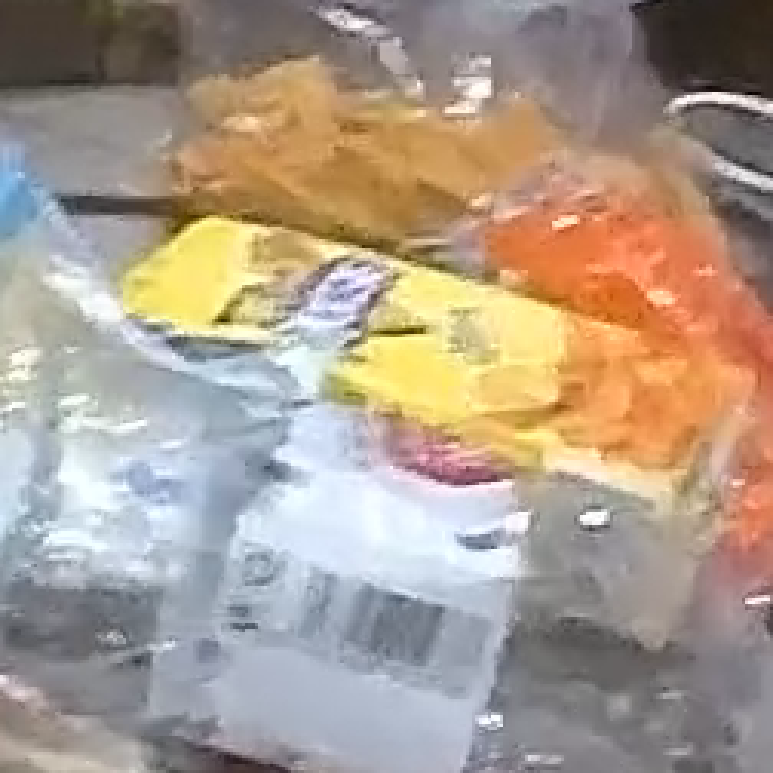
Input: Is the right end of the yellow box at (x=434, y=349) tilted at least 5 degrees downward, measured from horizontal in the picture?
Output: Yes.
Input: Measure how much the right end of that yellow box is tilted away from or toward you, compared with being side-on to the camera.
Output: 23 degrees toward me.
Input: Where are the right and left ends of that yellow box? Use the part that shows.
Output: (x=731, y=466) and (x=130, y=246)
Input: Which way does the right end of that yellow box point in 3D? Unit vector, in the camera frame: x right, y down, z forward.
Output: x=0.87, y=0.30, z=-0.40
